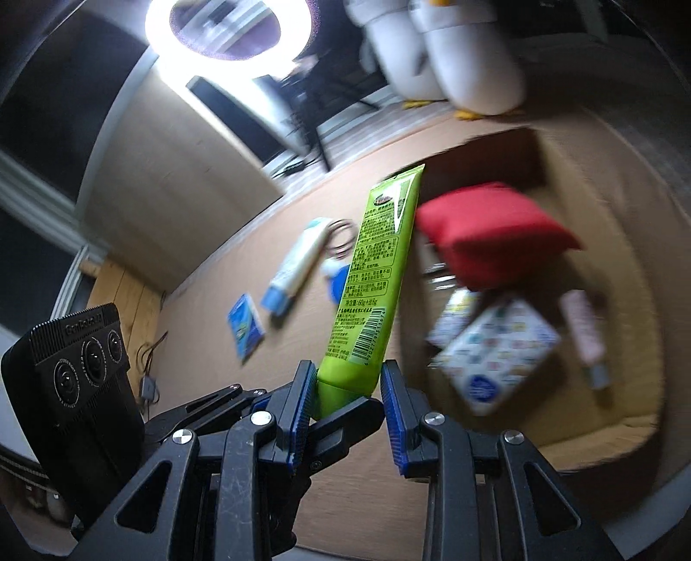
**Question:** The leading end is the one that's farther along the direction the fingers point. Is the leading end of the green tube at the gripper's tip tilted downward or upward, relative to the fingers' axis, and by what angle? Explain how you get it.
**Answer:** Ends: upper x=403, y=159; lower x=336, y=425
Axis, lower to upper (right, down, forward): x=0.26, y=-0.91, z=0.32
Fingers: x=0.00, y=-0.19, z=0.98
Result: up by 60 deg

